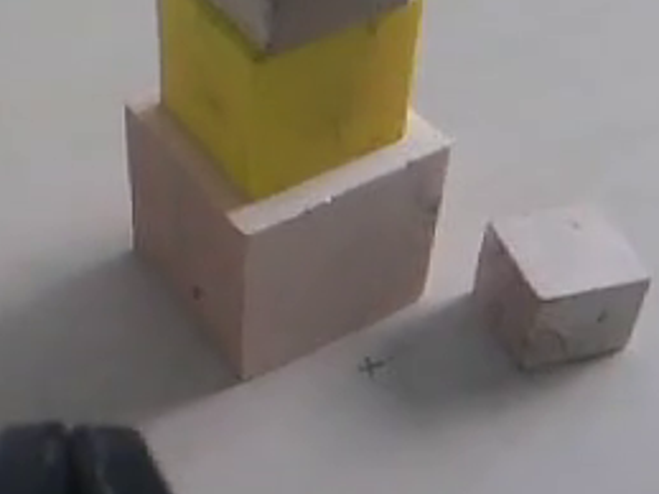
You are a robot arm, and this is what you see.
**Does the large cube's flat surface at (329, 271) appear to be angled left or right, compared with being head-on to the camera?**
Right.

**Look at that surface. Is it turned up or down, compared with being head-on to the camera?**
Down.

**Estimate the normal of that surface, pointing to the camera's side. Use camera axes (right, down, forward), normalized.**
x=0.57, y=0.62, z=-0.53

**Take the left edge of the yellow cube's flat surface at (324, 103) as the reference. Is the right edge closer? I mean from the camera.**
No.

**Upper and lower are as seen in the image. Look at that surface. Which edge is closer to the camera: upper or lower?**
The upper edge.

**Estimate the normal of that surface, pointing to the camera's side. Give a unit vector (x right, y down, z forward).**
x=0.55, y=0.64, z=-0.54

